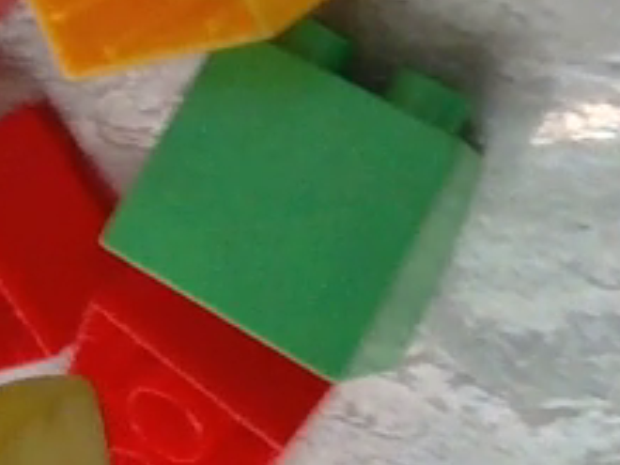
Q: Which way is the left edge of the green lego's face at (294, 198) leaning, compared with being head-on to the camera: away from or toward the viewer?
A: away
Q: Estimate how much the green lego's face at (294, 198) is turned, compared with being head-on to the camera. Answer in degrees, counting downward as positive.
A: 10
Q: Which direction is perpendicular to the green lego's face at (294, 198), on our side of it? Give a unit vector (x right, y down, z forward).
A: (-0.32, 0.19, -0.93)
